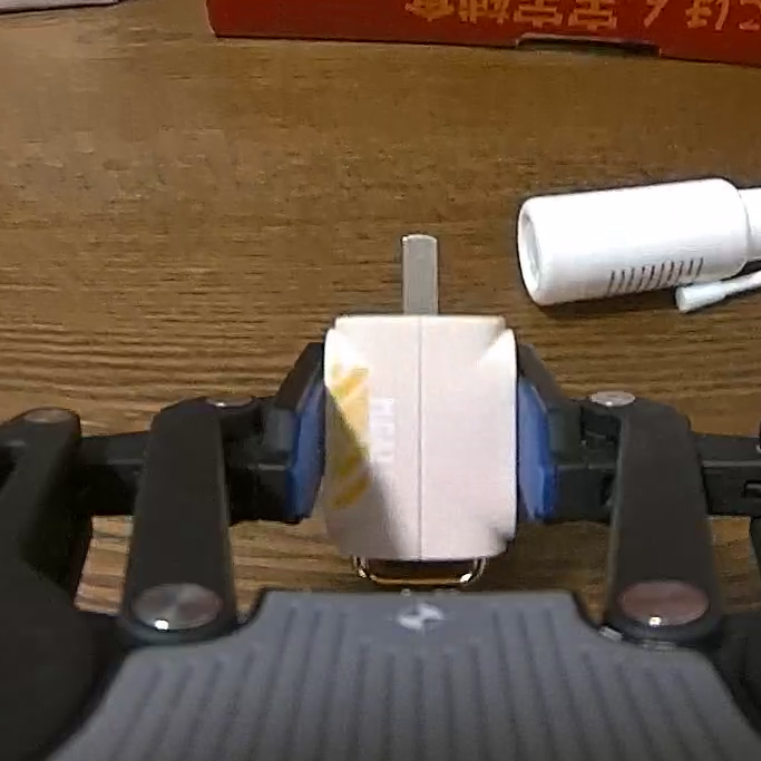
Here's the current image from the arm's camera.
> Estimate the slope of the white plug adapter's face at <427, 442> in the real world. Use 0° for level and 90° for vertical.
27 deg
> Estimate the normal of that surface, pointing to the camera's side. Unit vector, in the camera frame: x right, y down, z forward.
(-0.04, -0.21, -0.98)
